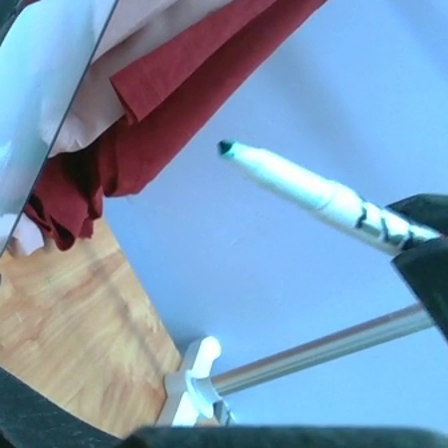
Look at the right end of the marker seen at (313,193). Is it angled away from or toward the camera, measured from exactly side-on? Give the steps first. Ends: right (426,250); left (218,144)
Axis, left to right (right, down, forward): x=0.73, y=0.41, z=0.55
Result: Away.
